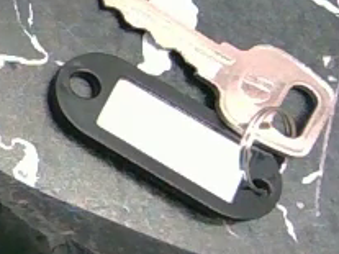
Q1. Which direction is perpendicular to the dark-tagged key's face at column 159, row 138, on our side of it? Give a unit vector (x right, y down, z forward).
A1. (0.49, -0.36, -0.80)

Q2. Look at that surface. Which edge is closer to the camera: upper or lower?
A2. Lower

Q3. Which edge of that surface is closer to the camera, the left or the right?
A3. Left

